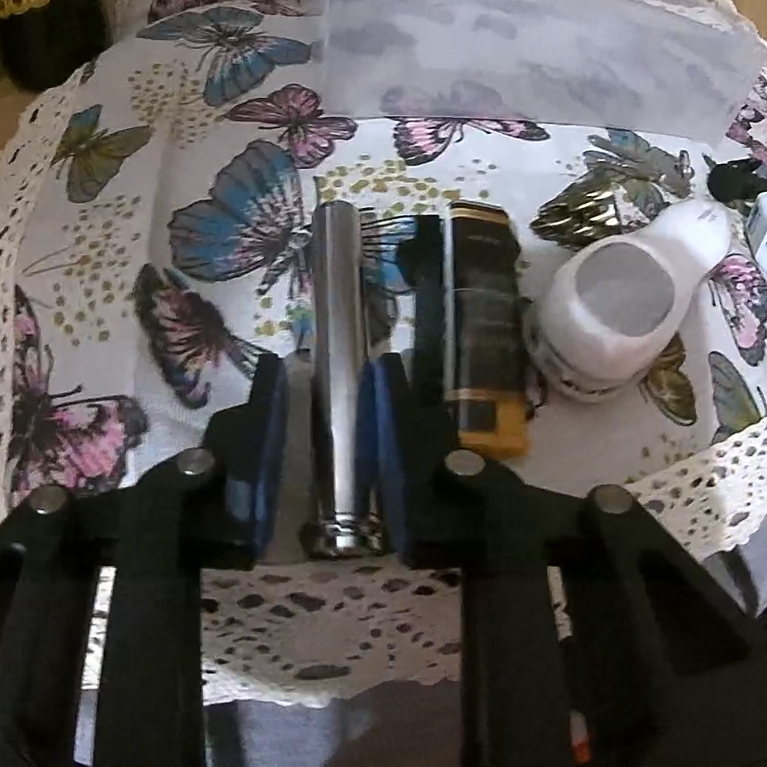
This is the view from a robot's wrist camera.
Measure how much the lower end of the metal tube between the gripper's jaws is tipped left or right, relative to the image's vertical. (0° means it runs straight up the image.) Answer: right by 2°
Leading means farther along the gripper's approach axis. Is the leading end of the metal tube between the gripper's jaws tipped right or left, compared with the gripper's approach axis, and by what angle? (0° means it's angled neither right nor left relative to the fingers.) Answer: left by 1°
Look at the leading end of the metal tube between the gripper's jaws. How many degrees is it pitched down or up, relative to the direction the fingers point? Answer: up by 35°
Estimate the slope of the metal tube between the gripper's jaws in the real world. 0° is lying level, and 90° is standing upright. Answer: 1°
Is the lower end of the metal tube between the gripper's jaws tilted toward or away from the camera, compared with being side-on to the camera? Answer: toward the camera
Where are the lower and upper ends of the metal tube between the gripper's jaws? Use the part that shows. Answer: (x=346, y=557) and (x=333, y=201)
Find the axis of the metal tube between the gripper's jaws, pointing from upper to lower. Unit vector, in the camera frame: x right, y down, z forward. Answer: (0.08, 0.91, -0.40)
